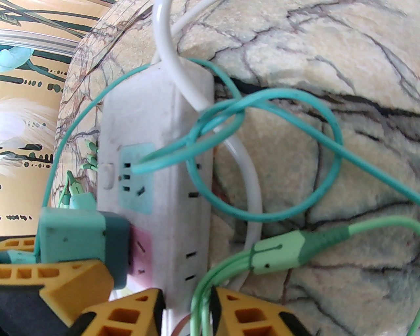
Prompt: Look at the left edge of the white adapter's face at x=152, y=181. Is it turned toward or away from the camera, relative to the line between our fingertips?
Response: Away.

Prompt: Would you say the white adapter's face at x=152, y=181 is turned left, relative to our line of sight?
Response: Yes.

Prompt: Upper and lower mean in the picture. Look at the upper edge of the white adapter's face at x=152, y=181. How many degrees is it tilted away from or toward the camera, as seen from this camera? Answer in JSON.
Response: {"direction": "away", "degrees": 1}

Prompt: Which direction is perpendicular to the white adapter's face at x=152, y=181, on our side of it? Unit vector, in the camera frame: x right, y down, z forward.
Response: [-0.59, -0.05, -0.81]

